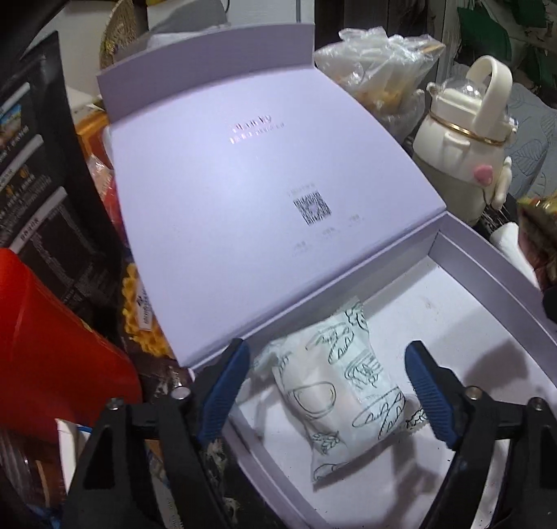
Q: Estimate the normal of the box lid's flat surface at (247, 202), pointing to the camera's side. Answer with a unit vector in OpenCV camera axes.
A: [0.09, -0.31, -0.95]
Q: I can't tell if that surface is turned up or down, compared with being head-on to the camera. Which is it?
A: Up.
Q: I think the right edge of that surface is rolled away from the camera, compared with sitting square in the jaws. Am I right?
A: Yes.
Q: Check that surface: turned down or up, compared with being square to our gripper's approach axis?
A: Up.
